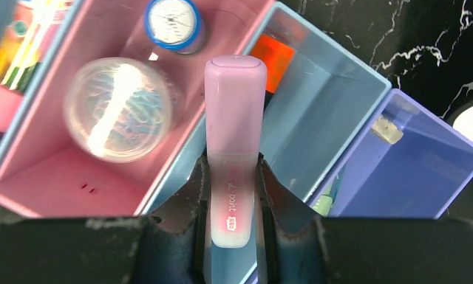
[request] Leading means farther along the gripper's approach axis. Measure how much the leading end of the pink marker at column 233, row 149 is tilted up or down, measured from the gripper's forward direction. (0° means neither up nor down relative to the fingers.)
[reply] 70 degrees up
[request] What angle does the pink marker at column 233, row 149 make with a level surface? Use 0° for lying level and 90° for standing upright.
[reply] 19 degrees
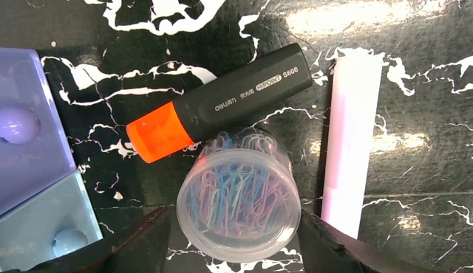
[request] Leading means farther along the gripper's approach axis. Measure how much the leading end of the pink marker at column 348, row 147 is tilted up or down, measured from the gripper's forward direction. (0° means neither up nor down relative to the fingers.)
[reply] 65 degrees up
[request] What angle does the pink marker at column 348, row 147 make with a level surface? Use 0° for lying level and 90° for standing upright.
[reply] 1 degree
